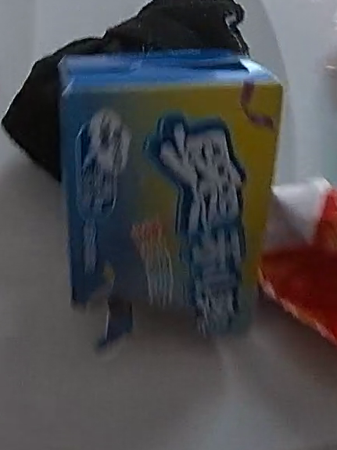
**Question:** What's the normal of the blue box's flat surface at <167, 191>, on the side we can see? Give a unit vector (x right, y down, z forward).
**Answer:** x=0.07, y=0.49, z=-0.87

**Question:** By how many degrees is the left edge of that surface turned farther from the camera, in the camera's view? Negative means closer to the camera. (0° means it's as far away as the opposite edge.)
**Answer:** -4

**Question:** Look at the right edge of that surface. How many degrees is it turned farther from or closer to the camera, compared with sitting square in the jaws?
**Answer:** farther from the camera by 2°

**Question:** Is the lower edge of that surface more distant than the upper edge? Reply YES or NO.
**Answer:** YES

